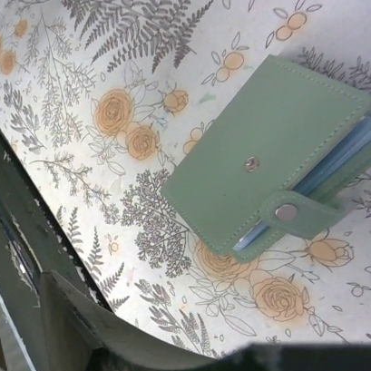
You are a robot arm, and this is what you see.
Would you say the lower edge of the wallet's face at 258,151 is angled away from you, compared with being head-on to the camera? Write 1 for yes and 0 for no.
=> 0
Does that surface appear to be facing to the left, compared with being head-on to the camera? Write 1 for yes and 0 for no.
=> 1
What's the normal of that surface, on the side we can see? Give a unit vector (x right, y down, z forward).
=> x=-0.66, y=-0.26, z=-0.71
